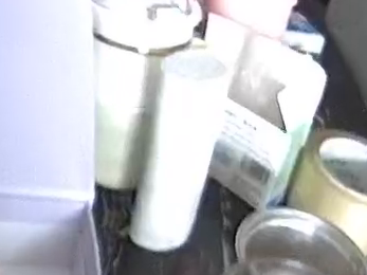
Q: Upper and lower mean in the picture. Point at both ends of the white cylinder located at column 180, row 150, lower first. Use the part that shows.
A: column 156, row 251 and column 198, row 48
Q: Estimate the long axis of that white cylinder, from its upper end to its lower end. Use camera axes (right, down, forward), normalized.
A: (-0.19, 0.84, 0.50)
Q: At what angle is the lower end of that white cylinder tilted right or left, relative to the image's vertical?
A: Left by 12°.
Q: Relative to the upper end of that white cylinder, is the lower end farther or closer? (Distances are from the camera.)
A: Farther.
